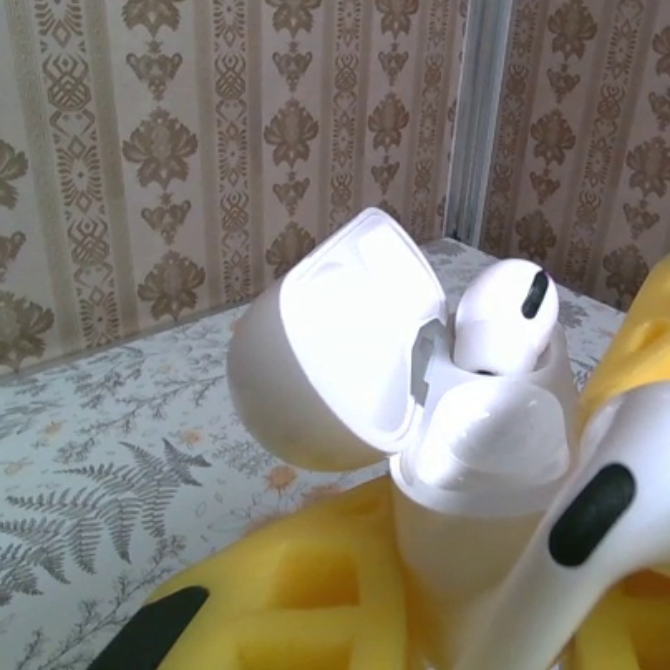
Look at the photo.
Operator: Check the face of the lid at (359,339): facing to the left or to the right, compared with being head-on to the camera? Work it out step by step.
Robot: Normal (right, down, forward): x=0.75, y=-0.51, z=-0.43
Result: right
